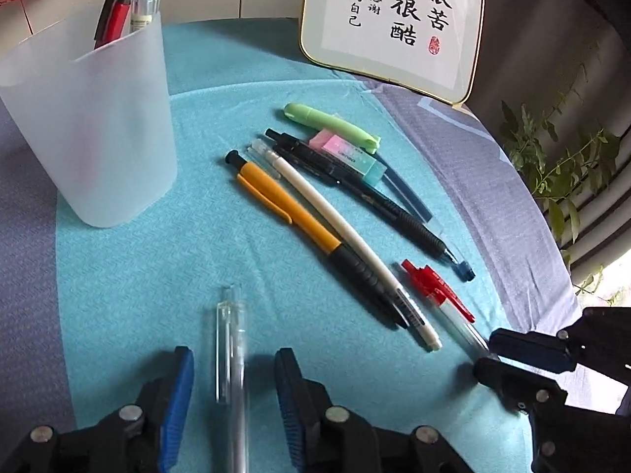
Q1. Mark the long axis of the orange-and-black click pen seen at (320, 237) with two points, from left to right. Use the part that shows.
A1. (226, 155) and (407, 326)

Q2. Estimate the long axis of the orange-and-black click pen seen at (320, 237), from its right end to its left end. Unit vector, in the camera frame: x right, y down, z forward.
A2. [-0.72, -0.67, 0.16]

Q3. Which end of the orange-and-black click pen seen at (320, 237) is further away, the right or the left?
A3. Left.

